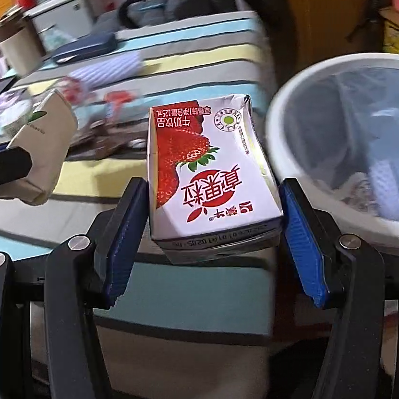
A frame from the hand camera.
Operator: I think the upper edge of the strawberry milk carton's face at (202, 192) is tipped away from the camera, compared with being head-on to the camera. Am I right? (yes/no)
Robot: yes
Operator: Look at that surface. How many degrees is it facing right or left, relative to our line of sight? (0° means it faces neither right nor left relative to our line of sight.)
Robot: left by 9°
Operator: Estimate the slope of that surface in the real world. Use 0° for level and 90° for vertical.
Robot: 8°
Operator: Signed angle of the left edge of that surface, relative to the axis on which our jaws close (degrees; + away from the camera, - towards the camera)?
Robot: 7
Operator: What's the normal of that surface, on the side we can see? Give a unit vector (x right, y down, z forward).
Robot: (-0.14, -0.50, -0.85)
